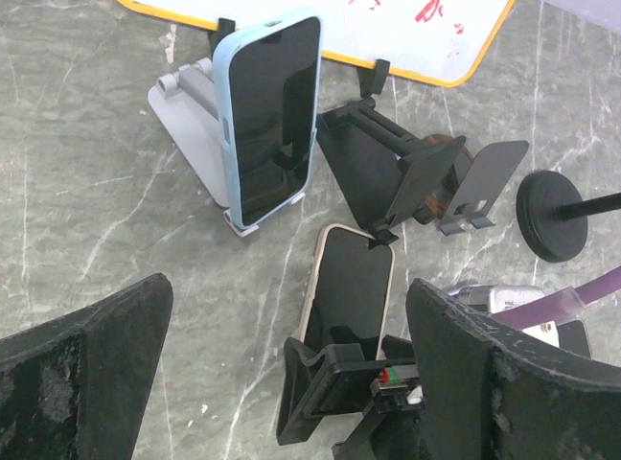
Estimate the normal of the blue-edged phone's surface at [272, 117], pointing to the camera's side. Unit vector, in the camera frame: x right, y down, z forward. [0.71, 0.59, -0.38]
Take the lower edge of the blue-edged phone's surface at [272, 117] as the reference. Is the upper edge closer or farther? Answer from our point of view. closer
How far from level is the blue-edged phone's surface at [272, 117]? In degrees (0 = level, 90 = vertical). 57 degrees
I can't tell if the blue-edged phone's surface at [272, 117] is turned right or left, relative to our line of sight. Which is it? right
